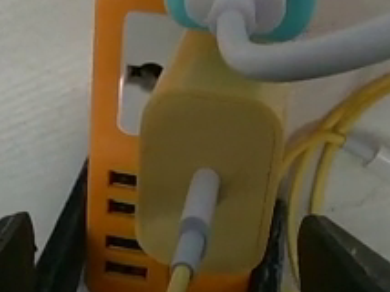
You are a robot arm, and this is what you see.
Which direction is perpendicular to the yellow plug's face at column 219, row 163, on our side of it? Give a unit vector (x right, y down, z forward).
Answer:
(-0.11, 0.48, -0.87)
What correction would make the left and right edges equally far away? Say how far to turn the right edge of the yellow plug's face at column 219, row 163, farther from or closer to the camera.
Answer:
Turn it farther from the camera by 5 degrees
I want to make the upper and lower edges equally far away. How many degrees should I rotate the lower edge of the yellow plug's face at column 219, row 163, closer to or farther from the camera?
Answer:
Turn it closer to the camera by 30 degrees
